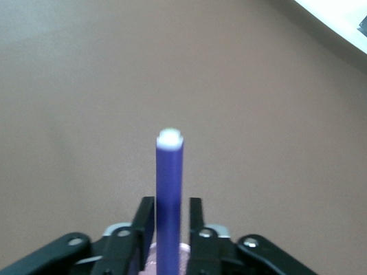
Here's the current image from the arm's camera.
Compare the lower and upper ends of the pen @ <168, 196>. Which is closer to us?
Upper
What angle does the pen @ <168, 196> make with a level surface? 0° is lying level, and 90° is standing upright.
45°
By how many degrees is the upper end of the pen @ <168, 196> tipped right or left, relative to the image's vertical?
1° right
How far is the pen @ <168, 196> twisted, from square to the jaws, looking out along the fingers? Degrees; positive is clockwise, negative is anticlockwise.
3
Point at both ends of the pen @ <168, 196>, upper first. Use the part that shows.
<170, 128> and <167, 274>
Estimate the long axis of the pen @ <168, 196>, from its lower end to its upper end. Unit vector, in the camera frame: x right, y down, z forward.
x=0.03, y=-0.96, z=-0.29
